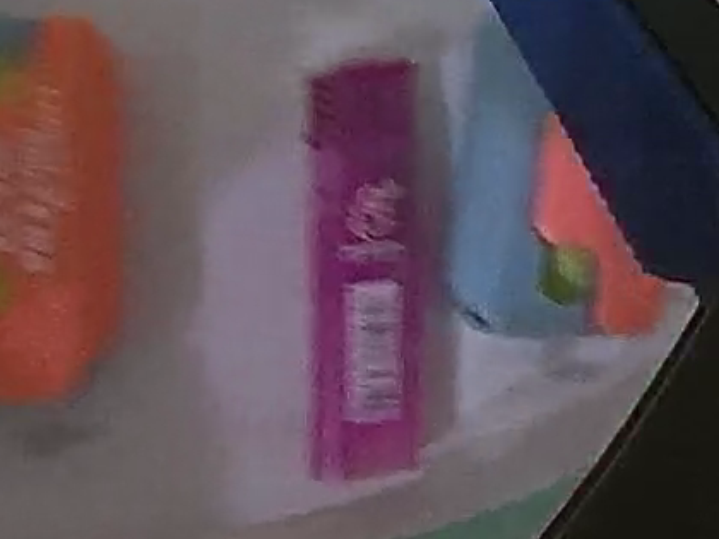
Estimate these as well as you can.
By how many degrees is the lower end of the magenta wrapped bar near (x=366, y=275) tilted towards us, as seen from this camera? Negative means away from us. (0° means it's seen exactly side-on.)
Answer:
-3
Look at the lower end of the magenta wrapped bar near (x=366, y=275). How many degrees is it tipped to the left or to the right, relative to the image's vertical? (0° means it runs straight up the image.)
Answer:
2 degrees left
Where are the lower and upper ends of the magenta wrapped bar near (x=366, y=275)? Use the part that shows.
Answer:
(x=354, y=487) and (x=367, y=58)
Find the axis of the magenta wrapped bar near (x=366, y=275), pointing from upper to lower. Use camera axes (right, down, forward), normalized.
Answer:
[0.02, 1.00, 0.04]
